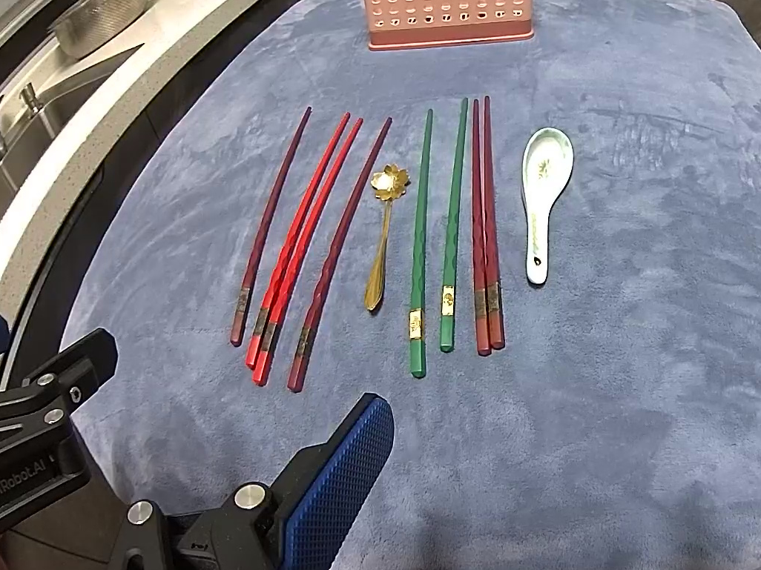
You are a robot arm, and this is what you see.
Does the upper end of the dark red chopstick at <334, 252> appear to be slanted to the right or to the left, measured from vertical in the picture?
right
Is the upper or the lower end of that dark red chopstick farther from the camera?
upper
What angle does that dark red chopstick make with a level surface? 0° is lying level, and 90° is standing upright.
0 degrees
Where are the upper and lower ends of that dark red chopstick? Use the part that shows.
<390, 117> and <293, 391>
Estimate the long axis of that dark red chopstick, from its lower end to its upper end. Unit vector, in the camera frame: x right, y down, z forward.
[0.23, -0.83, 0.51]
